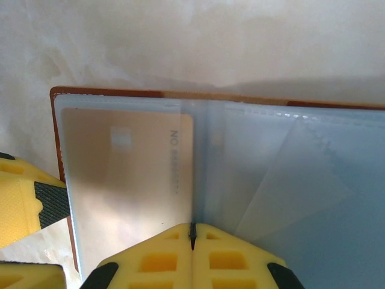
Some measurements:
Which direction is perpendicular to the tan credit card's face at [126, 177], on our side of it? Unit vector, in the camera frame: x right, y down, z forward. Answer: [-0.31, 0.23, -0.92]
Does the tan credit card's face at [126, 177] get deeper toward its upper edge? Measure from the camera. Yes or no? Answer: no
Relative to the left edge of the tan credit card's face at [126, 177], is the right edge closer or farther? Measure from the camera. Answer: closer
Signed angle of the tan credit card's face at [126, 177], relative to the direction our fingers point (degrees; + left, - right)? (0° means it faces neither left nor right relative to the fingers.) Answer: 19
